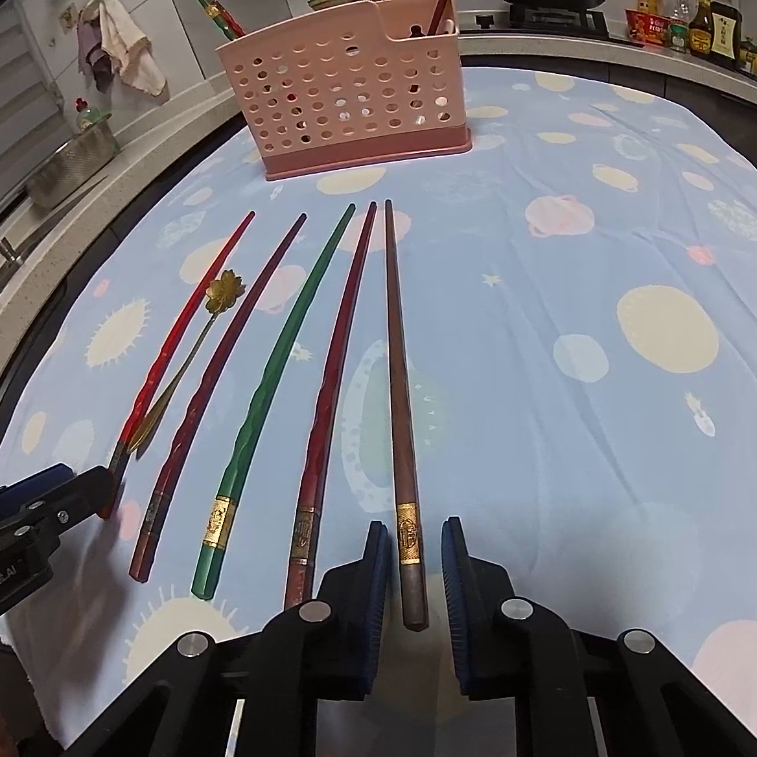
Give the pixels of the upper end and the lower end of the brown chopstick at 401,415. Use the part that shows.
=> 387,199 and 417,631
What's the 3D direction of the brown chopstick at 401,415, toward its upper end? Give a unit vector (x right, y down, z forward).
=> [-0.03, -0.79, 0.61]
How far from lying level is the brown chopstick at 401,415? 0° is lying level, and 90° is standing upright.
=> 1 deg
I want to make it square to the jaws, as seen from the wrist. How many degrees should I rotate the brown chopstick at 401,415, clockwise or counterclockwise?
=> turn it clockwise by 6 deg
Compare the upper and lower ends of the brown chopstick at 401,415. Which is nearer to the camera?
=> the lower end
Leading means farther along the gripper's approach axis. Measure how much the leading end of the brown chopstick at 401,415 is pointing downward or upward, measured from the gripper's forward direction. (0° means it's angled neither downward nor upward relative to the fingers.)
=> upward by 46 deg
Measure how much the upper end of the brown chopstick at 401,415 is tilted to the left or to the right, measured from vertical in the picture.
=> to the left by 4 deg
